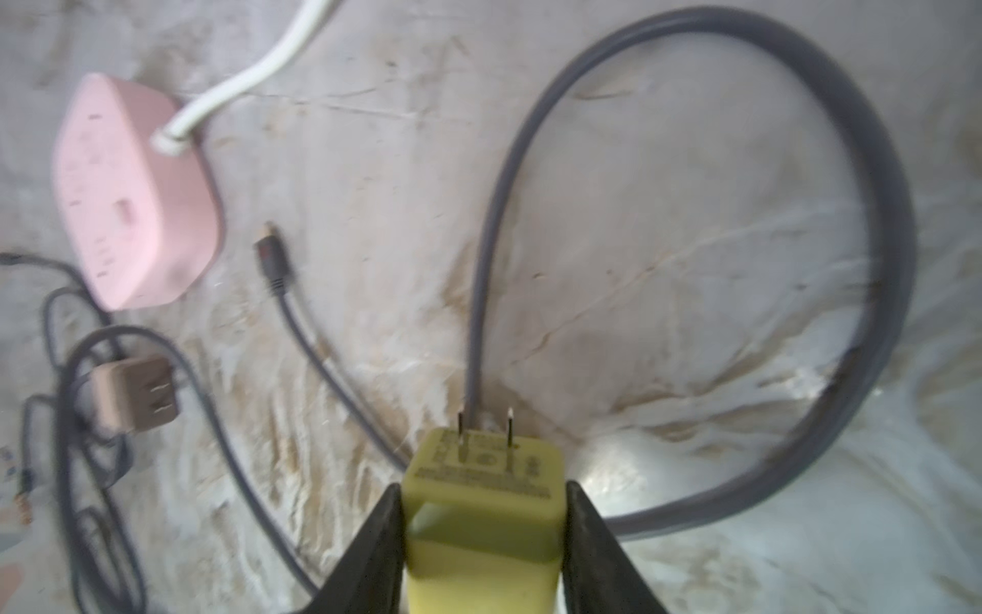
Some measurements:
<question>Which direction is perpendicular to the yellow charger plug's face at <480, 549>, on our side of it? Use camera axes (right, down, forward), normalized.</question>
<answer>(-0.09, 0.29, -0.95)</answer>
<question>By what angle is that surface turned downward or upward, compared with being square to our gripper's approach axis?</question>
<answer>10° up</answer>
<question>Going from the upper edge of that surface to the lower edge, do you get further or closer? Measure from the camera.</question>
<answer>further</answer>
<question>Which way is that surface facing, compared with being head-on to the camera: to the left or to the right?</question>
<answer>left</answer>
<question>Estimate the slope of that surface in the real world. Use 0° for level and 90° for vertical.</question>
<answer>20°</answer>
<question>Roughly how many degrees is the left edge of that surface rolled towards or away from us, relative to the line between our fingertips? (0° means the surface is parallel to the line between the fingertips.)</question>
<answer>6° away</answer>
